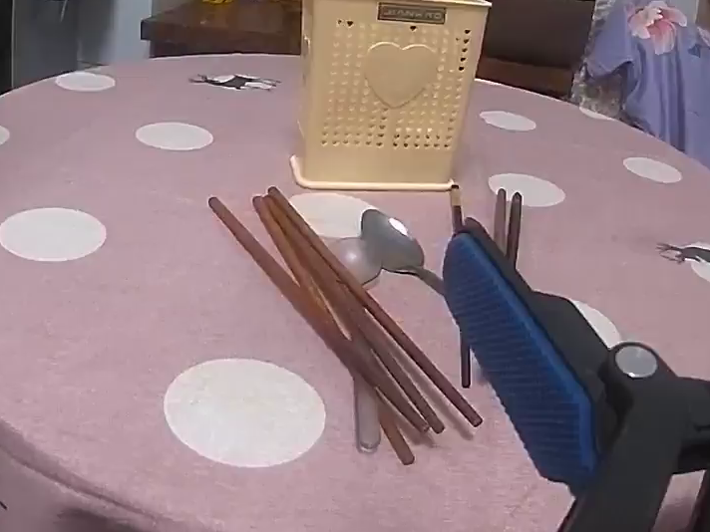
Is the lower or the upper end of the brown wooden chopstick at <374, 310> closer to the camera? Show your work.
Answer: Ends: upper <267, 192>; lower <481, 424>
Axis, lower to upper (right, down, forward): (-0.52, -0.55, 0.65)
Result: the lower end
